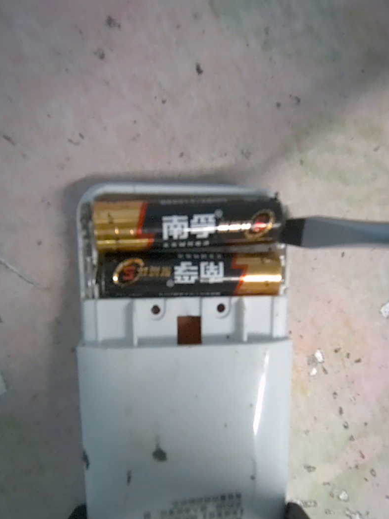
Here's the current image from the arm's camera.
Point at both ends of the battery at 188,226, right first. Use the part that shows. 283,223 and 92,229
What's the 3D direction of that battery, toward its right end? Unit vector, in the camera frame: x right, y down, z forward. (0.99, -0.03, 0.15)
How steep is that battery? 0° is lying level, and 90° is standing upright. 8°
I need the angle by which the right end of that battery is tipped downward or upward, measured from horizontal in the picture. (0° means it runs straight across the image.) 2° up
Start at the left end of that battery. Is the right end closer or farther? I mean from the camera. farther
